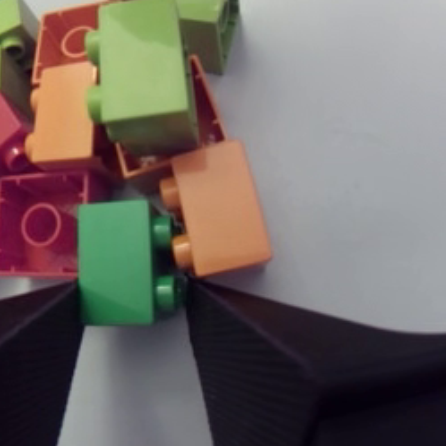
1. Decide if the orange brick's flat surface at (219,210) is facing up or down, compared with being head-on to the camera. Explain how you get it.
Normal (right, down, forward): (-0.03, -0.21, -0.98)
Result: Up
